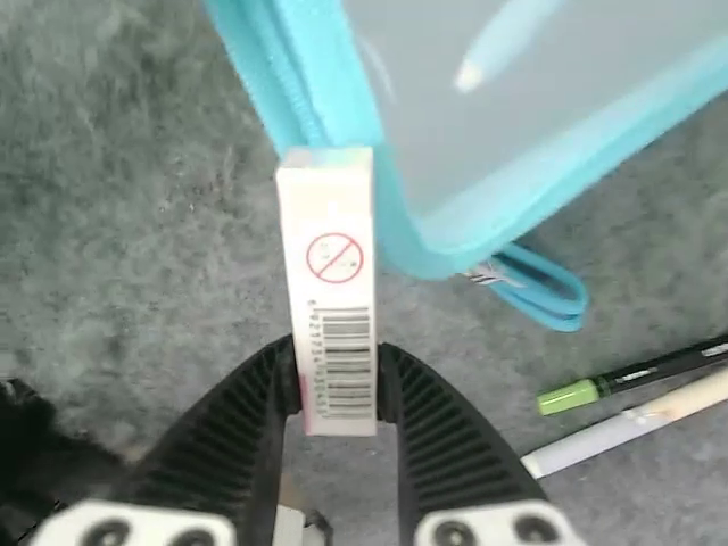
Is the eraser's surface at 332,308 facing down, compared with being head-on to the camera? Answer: Yes
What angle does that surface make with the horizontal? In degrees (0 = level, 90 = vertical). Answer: 11 degrees
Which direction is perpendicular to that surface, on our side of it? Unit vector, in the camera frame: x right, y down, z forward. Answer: (-0.05, 0.52, -0.85)
